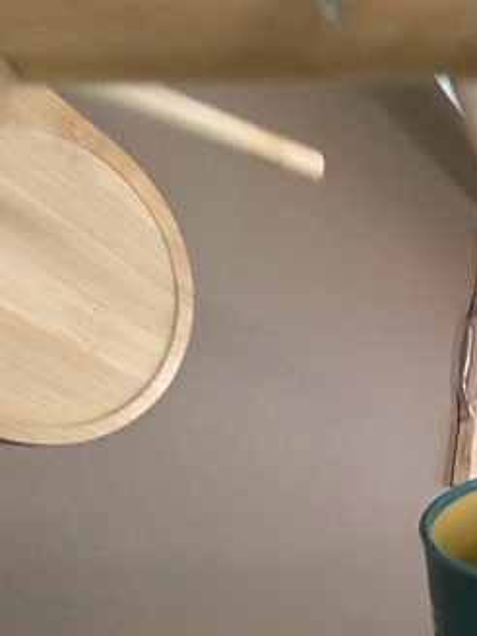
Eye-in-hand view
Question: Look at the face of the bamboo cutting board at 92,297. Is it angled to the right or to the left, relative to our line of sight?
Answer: To the right

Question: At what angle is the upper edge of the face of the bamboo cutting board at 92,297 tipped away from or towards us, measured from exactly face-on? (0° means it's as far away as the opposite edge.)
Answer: 0 deg

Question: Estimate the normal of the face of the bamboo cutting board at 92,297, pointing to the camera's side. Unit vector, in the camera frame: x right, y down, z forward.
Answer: x=0.74, y=0.02, z=-0.68

